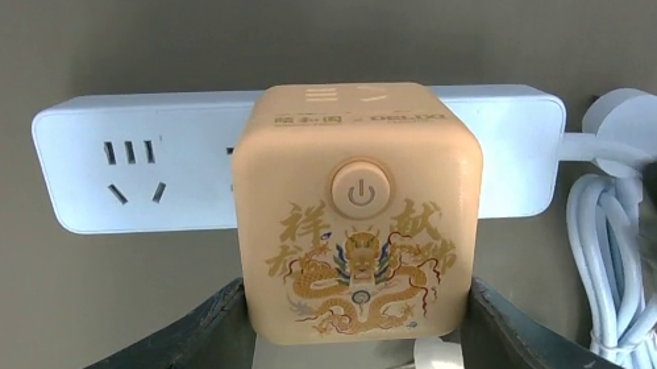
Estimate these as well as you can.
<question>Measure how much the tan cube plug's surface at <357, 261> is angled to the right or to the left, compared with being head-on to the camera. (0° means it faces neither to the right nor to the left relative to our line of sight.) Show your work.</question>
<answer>Normal (right, down, forward): (0.00, 0.28, -0.96)
Result: to the right by 4 degrees</answer>
